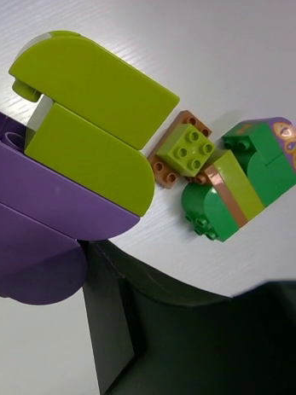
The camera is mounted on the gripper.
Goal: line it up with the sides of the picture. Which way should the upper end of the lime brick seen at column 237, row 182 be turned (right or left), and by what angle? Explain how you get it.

Ends: upper column 217, row 149; lower column 257, row 217
Result: turn it 31 degrees right

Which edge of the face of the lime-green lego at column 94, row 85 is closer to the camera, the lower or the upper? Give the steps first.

Normal (right, down, forward): x=0.24, y=0.49, z=-0.84
Result: the upper edge

